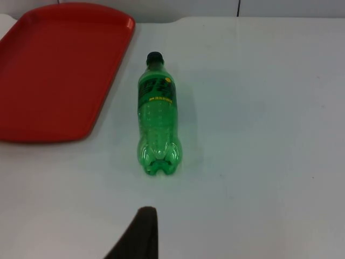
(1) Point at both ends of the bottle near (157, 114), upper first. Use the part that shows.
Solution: (155, 52) and (159, 175)
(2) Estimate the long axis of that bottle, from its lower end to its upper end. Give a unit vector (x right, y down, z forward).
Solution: (-0.05, -0.82, 0.57)
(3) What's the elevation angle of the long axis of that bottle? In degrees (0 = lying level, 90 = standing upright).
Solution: 7 degrees
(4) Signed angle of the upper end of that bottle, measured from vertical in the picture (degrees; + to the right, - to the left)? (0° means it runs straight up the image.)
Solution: -2
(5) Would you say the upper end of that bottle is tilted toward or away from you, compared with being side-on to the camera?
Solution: away
